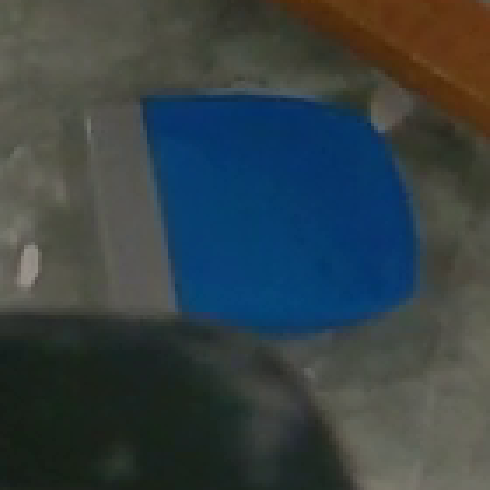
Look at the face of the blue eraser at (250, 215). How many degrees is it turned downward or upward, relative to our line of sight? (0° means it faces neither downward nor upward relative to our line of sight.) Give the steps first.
Normal (right, down, forward): (0.32, -0.20, -0.93)
Result: Upward by 13°.
